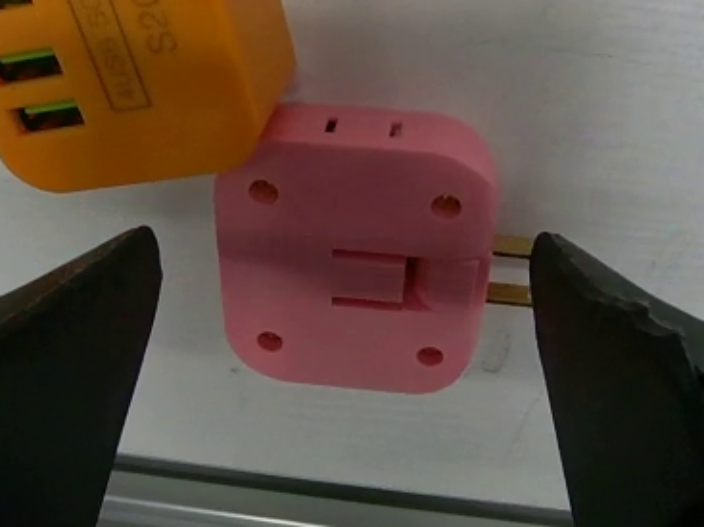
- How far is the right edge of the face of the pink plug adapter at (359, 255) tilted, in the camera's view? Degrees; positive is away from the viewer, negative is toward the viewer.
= -6
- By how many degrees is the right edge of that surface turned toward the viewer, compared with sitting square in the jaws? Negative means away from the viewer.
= 4
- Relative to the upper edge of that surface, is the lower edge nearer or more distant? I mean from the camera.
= More distant.
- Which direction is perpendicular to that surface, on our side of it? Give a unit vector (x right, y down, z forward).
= x=-0.09, y=0.62, z=-0.78
